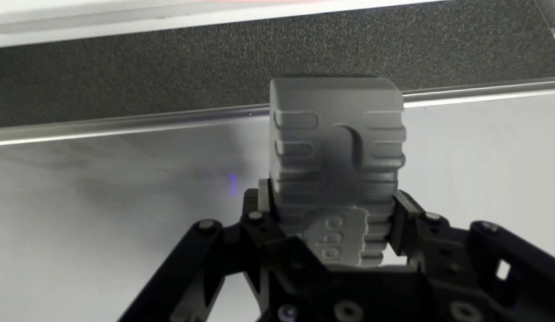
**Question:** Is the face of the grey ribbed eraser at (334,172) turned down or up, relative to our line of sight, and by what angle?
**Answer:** down by 20°

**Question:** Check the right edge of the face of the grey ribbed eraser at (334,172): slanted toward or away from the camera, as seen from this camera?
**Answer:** away

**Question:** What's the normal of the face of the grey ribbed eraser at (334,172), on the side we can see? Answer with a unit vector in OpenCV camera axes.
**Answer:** [0.08, 0.29, -0.95]

